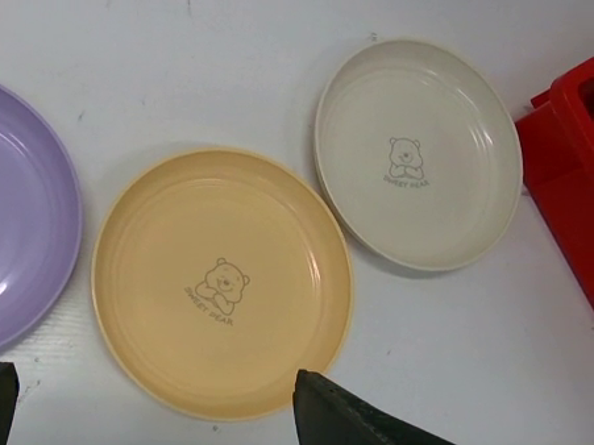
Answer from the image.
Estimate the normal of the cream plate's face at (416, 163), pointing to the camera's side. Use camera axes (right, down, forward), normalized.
x=0.44, y=-0.26, z=-0.86
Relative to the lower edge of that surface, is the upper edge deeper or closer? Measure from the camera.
Deeper
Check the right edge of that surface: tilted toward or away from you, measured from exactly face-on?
Away from me
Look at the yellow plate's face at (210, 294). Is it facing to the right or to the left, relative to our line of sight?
To the right
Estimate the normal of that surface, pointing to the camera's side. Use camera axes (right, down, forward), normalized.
x=0.45, y=-0.25, z=-0.86
